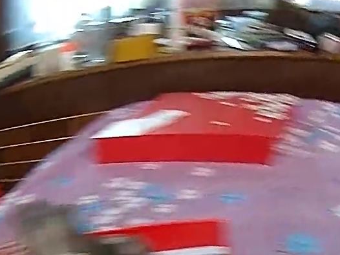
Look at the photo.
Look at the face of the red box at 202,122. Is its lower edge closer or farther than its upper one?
closer
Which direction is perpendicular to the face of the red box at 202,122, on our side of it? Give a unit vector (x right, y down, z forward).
x=-0.08, y=-0.95, z=-0.29
